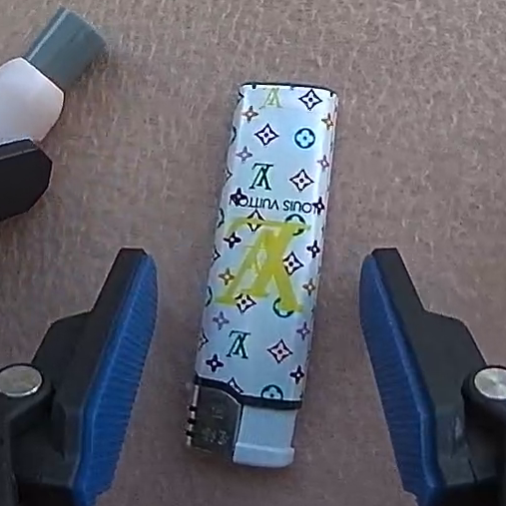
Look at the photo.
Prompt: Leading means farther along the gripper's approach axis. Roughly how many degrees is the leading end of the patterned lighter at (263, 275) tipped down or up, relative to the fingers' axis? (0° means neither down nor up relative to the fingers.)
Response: up by 58 degrees

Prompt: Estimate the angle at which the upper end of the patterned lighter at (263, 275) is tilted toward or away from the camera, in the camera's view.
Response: away from the camera by 2 degrees

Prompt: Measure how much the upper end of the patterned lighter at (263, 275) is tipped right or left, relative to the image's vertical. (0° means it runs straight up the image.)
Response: right by 7 degrees

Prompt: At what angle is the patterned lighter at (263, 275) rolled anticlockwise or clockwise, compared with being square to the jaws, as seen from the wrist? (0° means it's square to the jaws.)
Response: clockwise by 8 degrees

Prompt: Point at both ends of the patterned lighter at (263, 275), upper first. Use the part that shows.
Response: (284, 81) and (241, 466)

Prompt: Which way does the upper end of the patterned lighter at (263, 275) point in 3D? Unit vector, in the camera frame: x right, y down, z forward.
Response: x=0.11, y=-0.99, z=0.07

